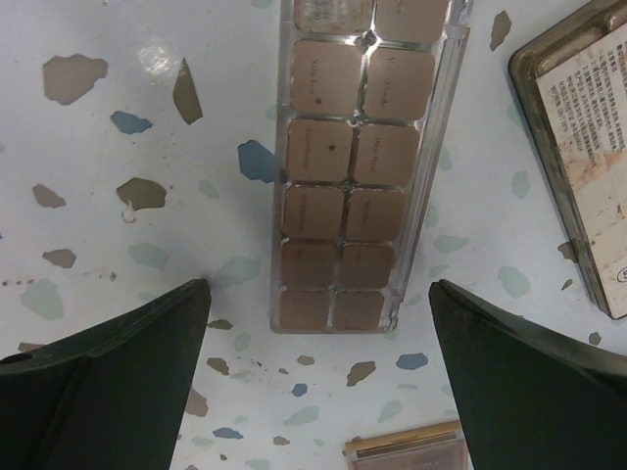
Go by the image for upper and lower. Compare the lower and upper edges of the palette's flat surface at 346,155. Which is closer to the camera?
upper
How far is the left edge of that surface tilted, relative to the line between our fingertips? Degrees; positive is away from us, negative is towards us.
-5
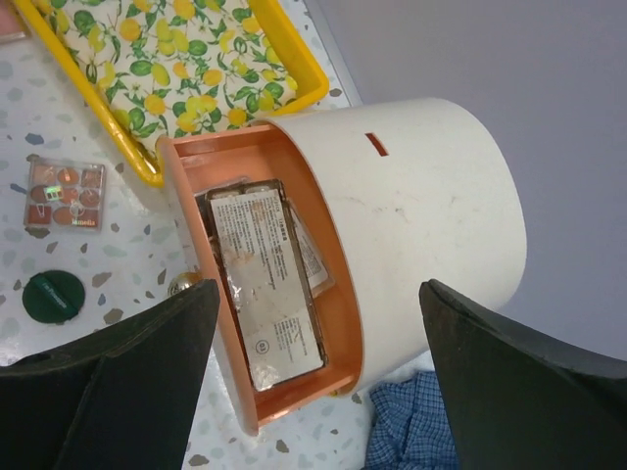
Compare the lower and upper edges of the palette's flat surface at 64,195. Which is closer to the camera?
lower
